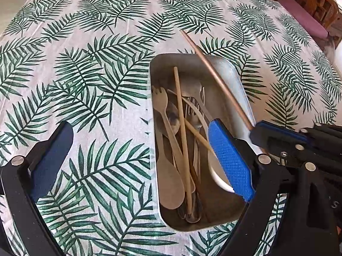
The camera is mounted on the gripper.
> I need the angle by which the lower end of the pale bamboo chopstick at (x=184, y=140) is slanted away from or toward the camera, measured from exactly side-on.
toward by 16 degrees
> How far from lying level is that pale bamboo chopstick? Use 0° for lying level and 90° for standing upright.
5 degrees
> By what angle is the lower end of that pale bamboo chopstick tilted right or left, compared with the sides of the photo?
right by 5 degrees
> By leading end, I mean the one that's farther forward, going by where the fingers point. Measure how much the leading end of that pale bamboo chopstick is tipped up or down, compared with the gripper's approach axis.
up by 39 degrees
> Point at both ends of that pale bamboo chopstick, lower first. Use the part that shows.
(x=189, y=213) and (x=175, y=66)
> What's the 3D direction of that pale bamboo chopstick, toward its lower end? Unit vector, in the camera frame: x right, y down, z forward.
[0.08, 0.95, -0.31]
